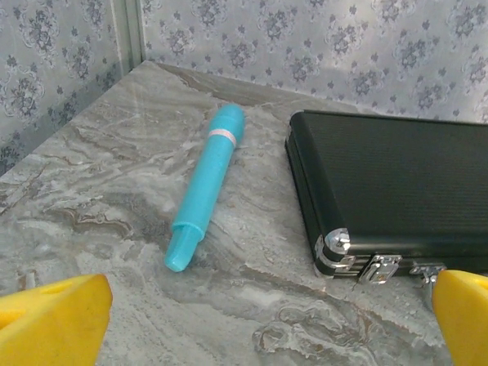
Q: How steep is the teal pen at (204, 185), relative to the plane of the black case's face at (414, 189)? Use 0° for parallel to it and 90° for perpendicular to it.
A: 3 deg
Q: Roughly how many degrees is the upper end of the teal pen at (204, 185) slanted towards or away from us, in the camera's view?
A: away from us by 43 deg
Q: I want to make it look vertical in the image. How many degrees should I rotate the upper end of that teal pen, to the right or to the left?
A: turn it to the left by 21 deg
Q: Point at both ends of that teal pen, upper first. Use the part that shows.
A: (235, 105) and (172, 271)
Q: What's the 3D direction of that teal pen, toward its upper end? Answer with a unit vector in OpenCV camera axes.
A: x=0.19, y=-0.72, z=0.67
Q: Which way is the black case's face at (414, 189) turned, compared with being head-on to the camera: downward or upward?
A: upward
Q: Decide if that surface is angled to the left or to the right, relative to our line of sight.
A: to the right
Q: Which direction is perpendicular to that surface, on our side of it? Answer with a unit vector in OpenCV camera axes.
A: x=0.10, y=-0.71, z=-0.70
